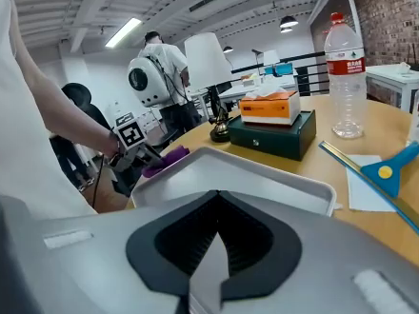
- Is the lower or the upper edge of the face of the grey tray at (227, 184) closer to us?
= lower
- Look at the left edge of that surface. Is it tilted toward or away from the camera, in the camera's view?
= away
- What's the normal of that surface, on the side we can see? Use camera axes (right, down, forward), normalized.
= [-0.31, -0.80, -0.51]
